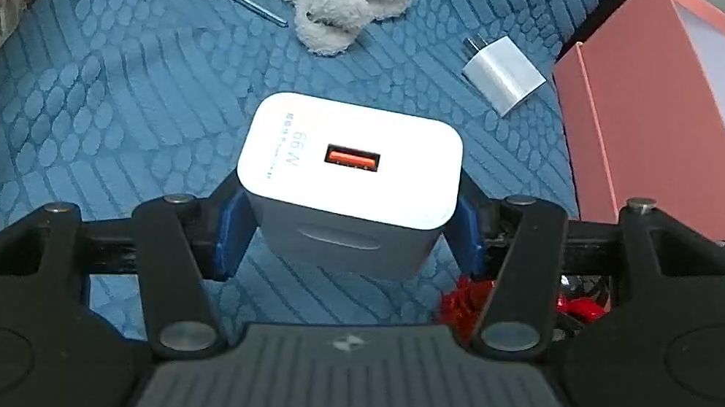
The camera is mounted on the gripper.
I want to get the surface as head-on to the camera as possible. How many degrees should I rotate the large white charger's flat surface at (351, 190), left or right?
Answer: 0°
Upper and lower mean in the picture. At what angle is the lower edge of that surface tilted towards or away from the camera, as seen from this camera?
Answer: 19° towards the camera
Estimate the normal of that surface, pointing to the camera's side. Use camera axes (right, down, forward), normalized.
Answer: (0.03, -0.30, -0.95)
